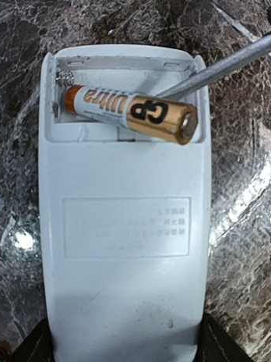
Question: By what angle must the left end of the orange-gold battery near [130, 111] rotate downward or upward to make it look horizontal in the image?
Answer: Turn it downward by 14 degrees.

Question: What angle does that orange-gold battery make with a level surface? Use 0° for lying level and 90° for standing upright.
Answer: 29 degrees.

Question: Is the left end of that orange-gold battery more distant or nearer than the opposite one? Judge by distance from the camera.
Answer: More distant.

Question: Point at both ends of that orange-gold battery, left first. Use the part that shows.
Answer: [64, 97] and [196, 129]

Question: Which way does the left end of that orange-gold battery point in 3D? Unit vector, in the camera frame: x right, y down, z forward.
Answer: x=-0.83, y=-0.34, z=0.45

